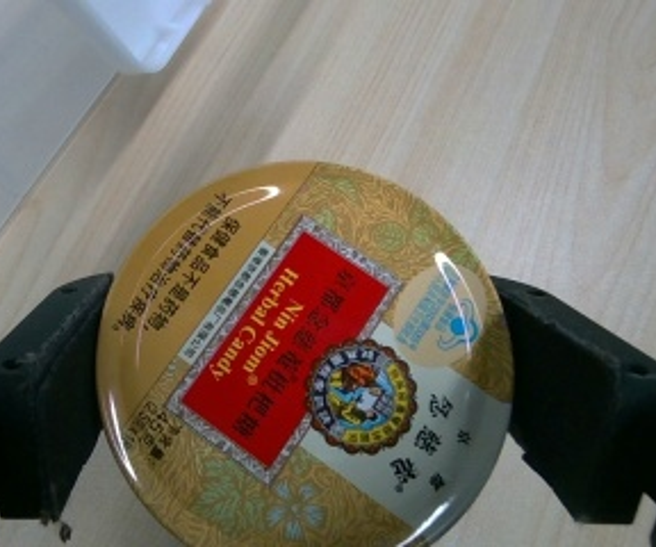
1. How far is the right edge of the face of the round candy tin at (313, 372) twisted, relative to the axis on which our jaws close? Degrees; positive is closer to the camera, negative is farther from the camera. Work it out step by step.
Normal (right, down, forward): [0.16, -0.20, -0.97]
Line between the fingertips: [0.99, 0.00, 0.15]
Result: 0
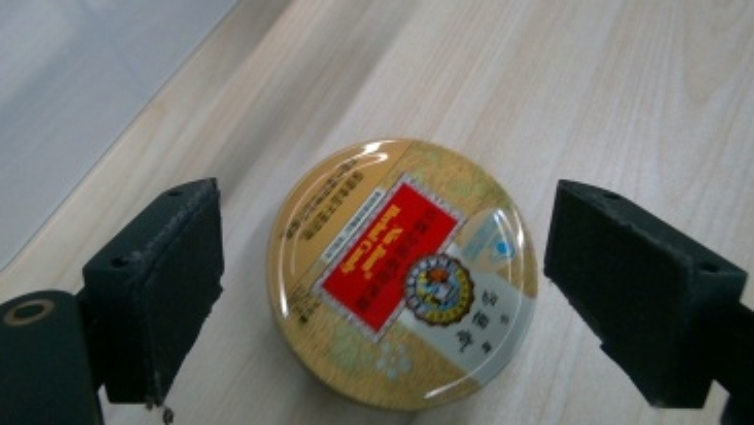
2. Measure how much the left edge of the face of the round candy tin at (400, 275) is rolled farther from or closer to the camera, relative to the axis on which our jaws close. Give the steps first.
Normal (right, down, forward): [0.07, -0.29, -0.95]
Line between the fingertips: [1.00, 0.00, 0.07]
Result: 0°
